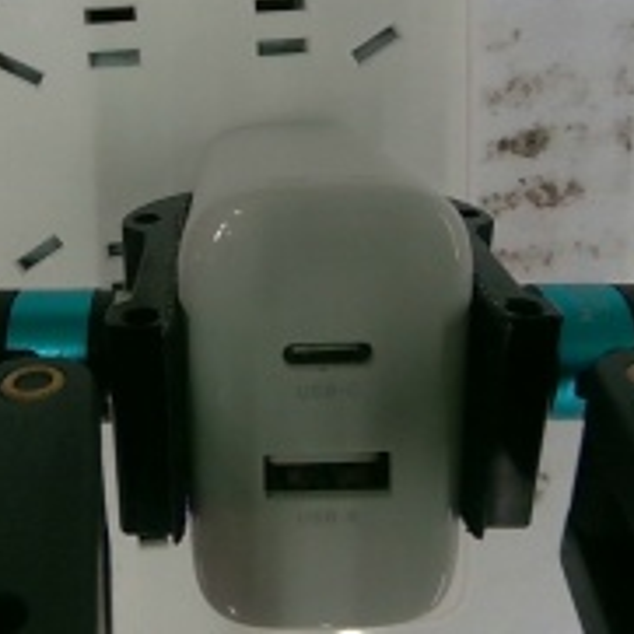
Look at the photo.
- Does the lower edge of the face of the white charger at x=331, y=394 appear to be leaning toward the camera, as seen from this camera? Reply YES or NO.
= NO
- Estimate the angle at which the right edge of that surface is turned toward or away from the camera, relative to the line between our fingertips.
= 2 degrees away from the camera
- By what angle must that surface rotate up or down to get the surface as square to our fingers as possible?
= turn it 8 degrees down
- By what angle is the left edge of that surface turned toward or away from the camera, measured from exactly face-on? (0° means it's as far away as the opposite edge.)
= 11 degrees toward the camera
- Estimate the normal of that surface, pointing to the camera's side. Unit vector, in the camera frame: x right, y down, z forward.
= [0.16, 0.31, -0.94]
